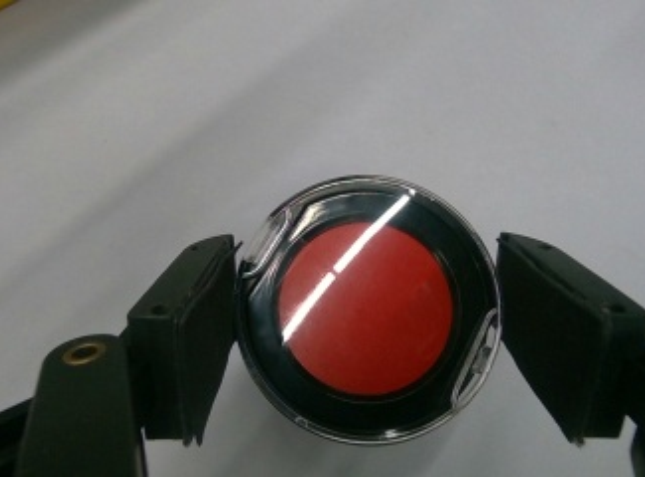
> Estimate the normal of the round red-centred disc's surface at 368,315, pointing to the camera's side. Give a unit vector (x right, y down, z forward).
x=0.02, y=-0.33, z=-0.94
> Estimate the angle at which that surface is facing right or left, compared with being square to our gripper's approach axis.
1 degree right
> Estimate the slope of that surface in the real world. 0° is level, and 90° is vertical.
6 degrees
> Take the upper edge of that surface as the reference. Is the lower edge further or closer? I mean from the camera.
closer
